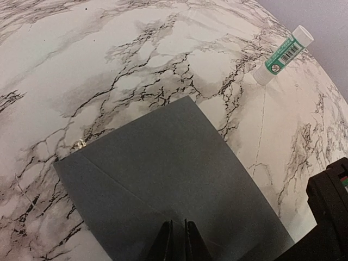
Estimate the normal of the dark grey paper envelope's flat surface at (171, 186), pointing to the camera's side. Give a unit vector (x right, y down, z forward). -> (0.30, -0.42, -0.86)
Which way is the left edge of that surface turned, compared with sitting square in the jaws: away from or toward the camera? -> toward
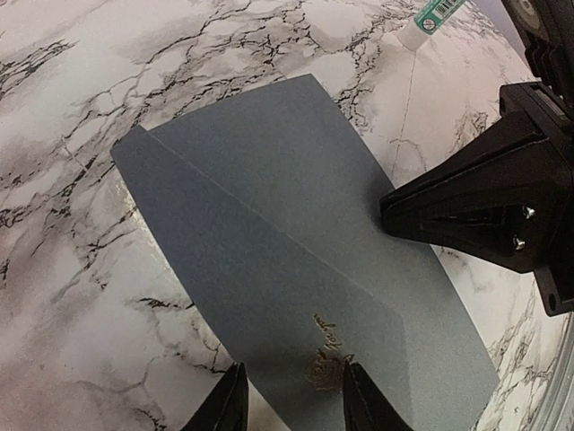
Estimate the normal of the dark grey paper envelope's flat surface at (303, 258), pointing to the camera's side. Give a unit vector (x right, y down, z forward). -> (0.32, -0.29, -0.90)
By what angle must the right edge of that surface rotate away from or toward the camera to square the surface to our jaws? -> turn it 21 degrees toward the camera
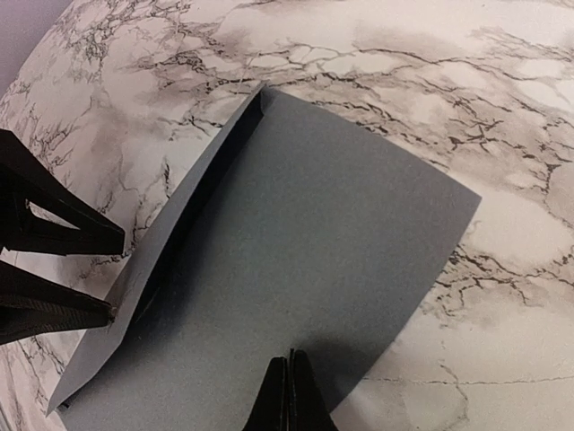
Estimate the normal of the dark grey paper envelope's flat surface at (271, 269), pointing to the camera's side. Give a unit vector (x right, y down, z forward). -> (-0.28, -0.29, -0.92)
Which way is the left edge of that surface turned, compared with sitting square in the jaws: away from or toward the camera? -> away
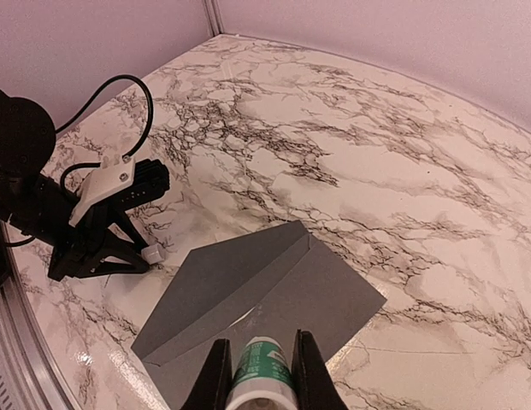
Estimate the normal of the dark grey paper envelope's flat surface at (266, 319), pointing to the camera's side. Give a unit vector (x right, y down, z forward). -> (-0.12, -0.61, -0.79)
